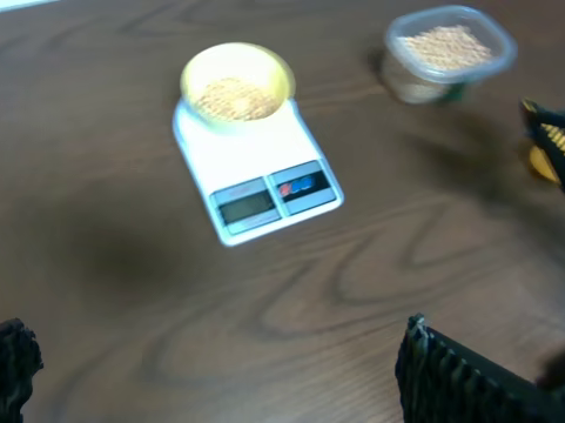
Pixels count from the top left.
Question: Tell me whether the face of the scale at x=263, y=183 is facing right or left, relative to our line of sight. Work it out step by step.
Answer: Normal (right, down, forward): x=0.27, y=-0.36, z=-0.89
Result: Right

